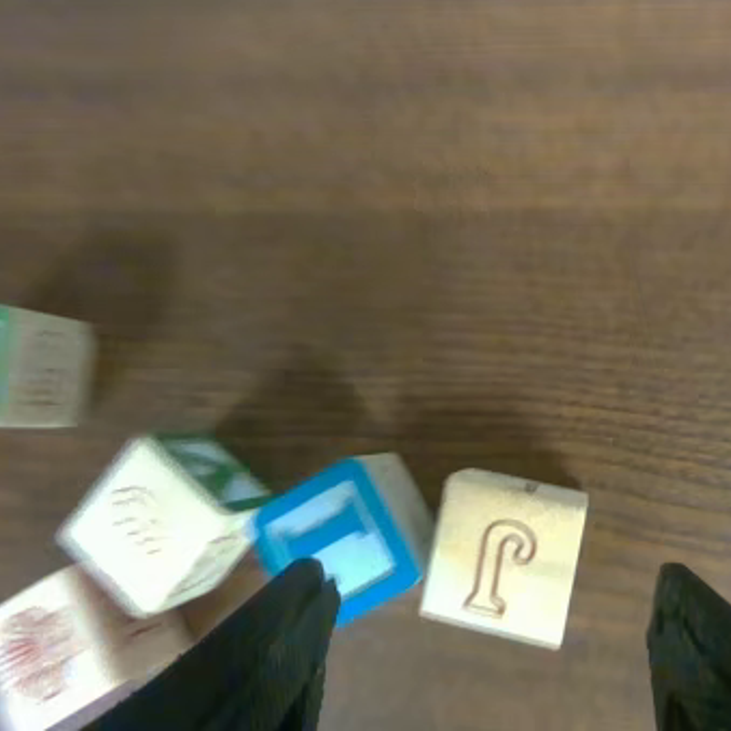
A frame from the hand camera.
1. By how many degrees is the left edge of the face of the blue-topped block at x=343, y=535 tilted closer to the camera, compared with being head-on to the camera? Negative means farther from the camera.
-20
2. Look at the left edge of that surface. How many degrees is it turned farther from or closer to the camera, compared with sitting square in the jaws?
farther from the camera by 8 deg
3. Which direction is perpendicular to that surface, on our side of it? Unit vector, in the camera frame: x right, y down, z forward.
(-0.31, -0.12, -0.94)
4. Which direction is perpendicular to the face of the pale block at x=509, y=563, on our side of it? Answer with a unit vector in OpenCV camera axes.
(-0.32, -0.07, -0.95)
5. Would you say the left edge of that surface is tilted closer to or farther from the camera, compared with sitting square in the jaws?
farther from the camera
